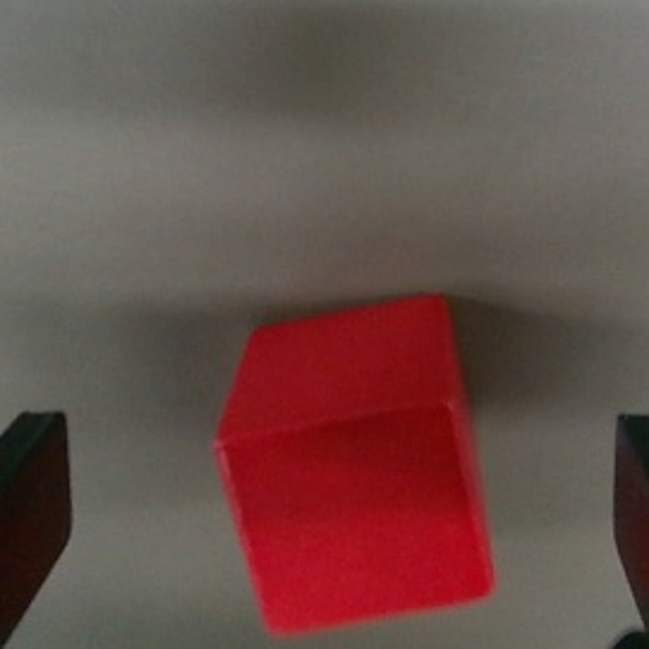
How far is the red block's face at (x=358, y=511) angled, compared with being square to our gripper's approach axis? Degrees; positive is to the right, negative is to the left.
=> -1
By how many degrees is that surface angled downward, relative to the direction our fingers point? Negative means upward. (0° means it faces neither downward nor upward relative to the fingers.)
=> 7
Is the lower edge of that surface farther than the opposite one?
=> yes
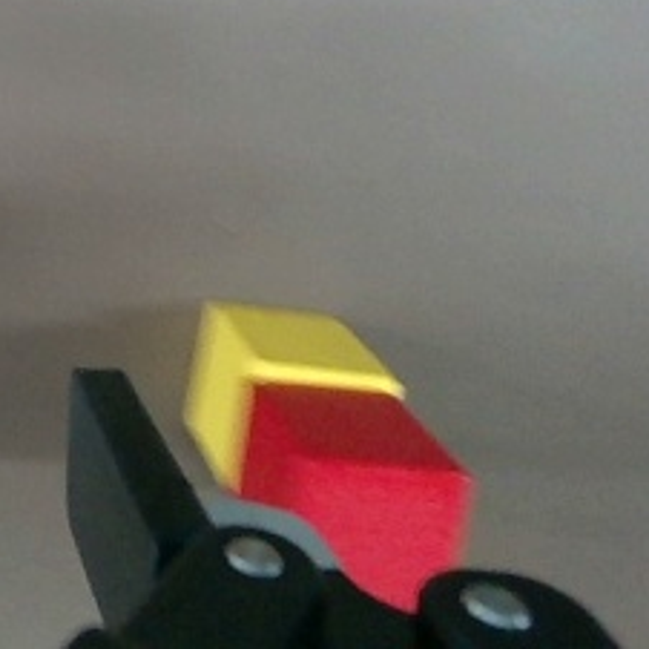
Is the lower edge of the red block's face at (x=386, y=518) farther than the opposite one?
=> yes
